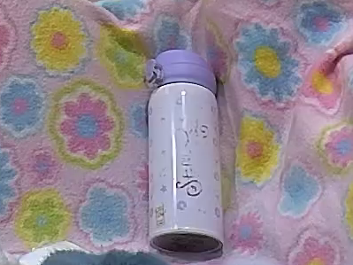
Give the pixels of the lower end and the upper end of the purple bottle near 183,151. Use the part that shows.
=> 182,255 and 181,49
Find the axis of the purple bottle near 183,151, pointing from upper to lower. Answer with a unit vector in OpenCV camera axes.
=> (-0.02, 0.88, -0.48)
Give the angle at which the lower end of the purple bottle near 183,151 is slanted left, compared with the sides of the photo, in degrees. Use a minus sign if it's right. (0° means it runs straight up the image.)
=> 0
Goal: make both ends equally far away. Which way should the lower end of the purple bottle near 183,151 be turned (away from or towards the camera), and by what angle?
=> Turn it 28 degrees away from the camera.
